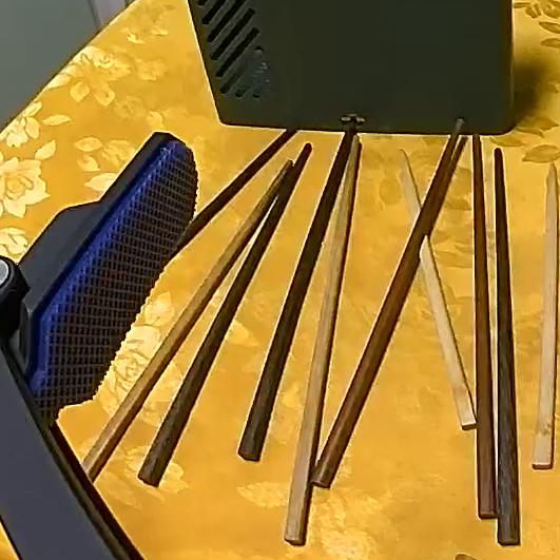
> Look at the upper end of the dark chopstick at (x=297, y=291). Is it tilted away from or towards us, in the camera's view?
Away.
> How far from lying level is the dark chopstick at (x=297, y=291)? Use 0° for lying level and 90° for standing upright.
0 degrees.
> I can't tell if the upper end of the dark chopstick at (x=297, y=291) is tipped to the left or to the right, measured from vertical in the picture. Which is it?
Right.
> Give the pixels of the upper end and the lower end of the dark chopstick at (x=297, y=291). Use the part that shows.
(x=353, y=121) and (x=246, y=459)
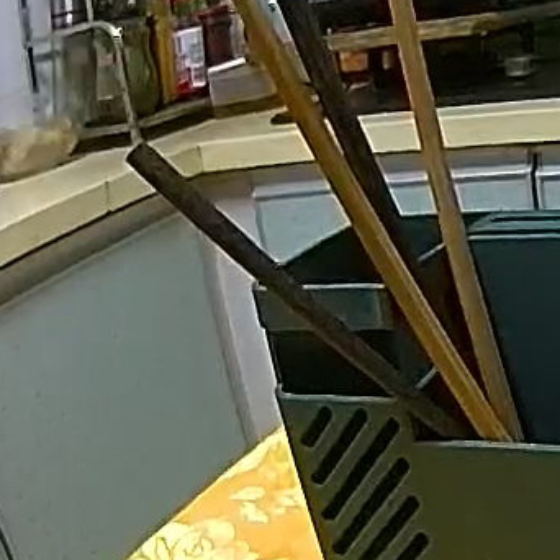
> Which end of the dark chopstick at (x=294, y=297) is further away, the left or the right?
Right.
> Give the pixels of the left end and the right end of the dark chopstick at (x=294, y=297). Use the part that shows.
(x=133, y=148) and (x=462, y=442)
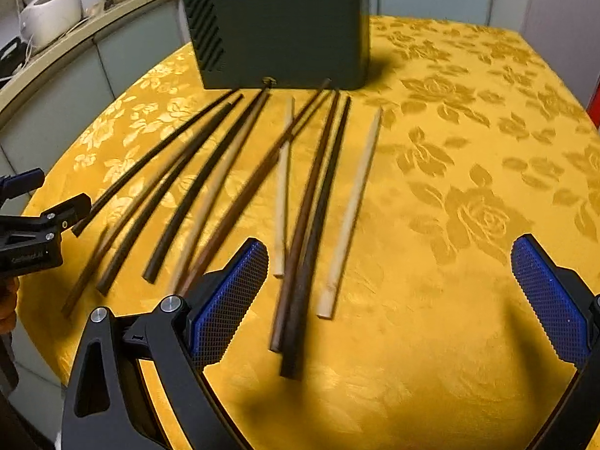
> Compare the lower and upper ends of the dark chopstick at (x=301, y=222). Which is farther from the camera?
Upper.
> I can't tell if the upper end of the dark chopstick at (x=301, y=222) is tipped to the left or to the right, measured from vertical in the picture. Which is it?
Right.
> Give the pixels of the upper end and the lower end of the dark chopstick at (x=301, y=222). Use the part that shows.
(x=338, y=92) and (x=274, y=352)
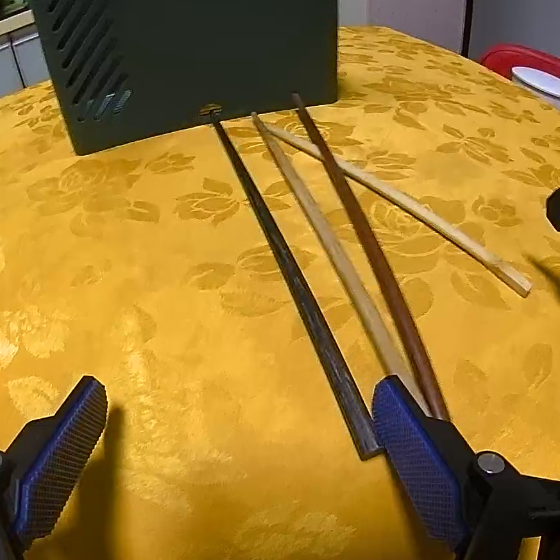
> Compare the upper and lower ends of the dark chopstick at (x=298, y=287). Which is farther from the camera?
Upper.
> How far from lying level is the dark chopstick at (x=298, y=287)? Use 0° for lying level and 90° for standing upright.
0 degrees.
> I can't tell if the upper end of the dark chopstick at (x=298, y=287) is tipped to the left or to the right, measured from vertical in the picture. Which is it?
Left.
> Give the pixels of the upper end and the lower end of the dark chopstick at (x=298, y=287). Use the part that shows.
(x=215, y=120) and (x=373, y=456)
